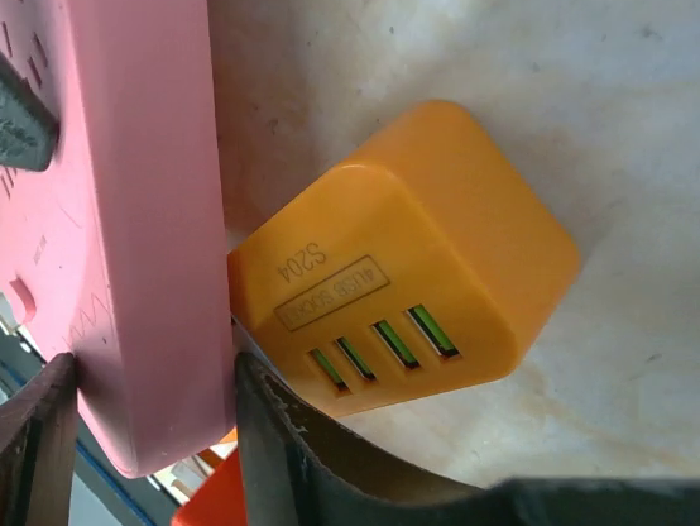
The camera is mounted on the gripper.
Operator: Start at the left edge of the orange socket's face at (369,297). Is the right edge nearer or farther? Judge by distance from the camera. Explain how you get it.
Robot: Normal (right, down, forward): (-0.49, 0.47, -0.74)
Result: Nearer.
